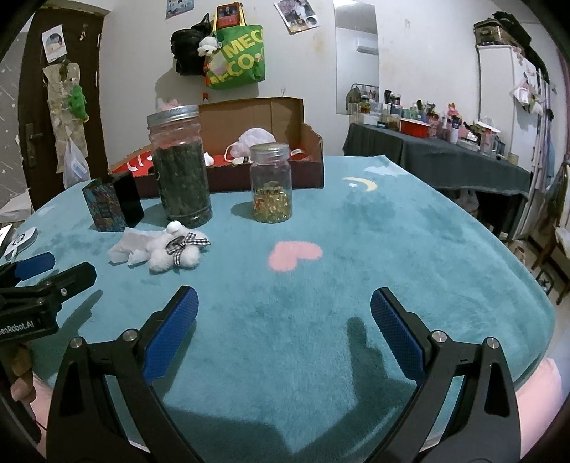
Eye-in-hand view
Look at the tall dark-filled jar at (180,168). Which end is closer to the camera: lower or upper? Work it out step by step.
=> Ends: upper (174,107); lower (191,228)
Axis, lower to upper (right, down, forward): x=0.01, y=-0.86, z=-0.50
Result: Upper
